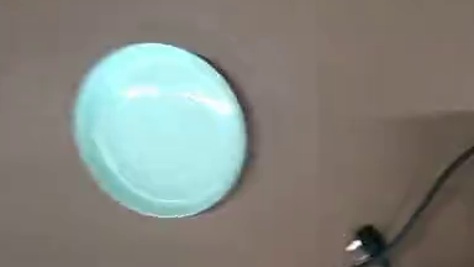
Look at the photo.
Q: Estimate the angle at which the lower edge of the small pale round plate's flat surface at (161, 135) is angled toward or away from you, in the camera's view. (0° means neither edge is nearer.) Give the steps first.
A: Normal (right, down, forward): (-0.33, 0.04, -0.94)
Result: 3 deg away from me
